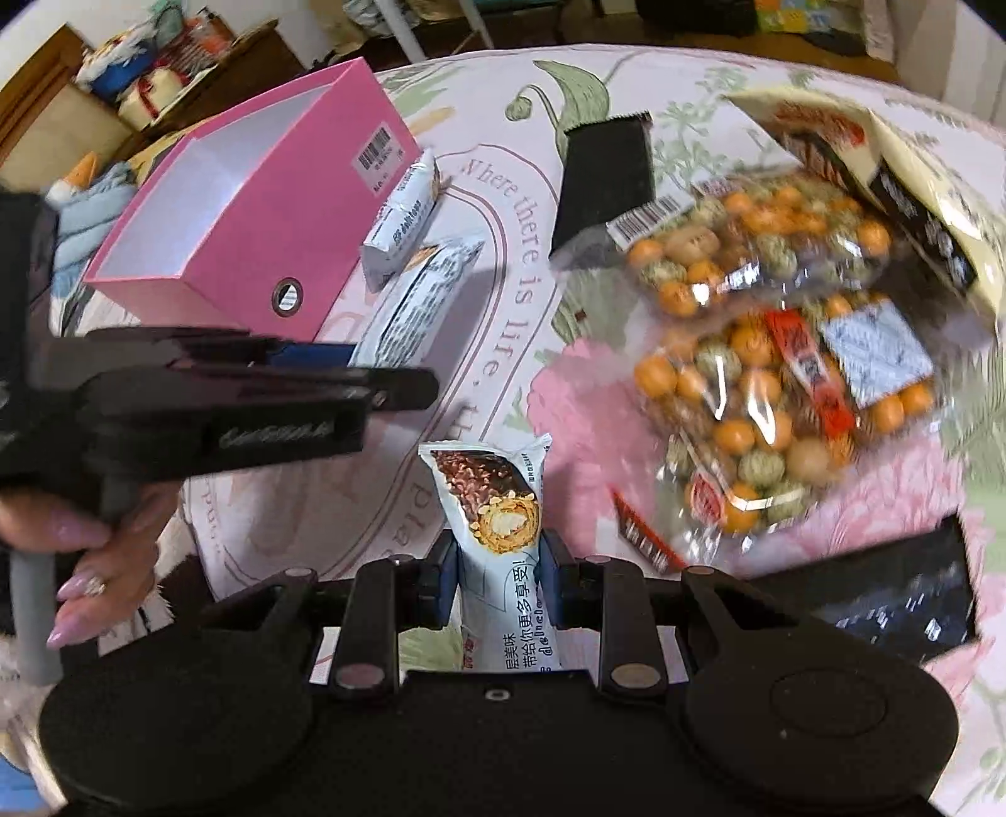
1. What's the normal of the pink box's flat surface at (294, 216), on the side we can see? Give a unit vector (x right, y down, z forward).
[0.87, 0.25, -0.42]
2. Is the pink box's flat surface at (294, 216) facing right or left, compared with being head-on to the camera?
right
